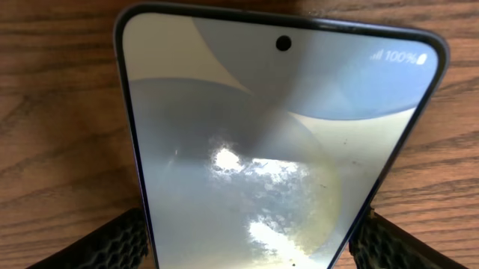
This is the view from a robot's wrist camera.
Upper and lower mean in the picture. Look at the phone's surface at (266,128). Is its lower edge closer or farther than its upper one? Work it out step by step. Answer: Normal (right, down, forward): x=-0.01, y=0.52, z=-0.85
Result: Farther
